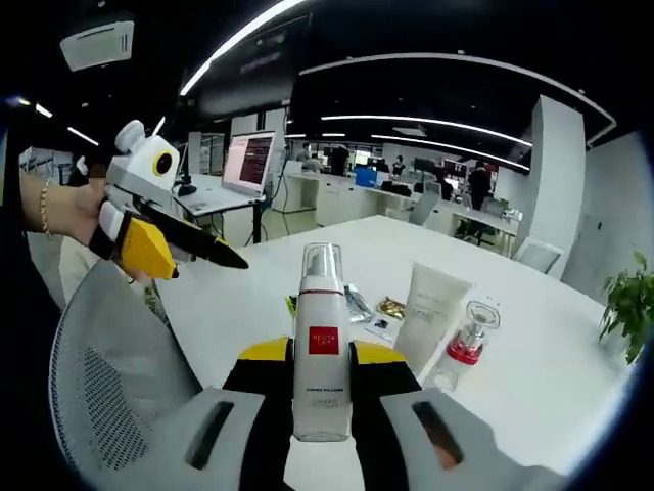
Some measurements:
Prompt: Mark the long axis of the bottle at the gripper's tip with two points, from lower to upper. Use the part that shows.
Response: (322, 441) and (322, 243)

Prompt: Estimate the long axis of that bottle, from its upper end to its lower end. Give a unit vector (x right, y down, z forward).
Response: (0.01, 0.72, -0.69)

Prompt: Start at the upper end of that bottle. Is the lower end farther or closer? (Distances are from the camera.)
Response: closer

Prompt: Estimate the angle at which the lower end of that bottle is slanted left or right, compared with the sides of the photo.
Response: 0°

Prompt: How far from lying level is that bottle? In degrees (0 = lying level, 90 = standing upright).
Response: 24°

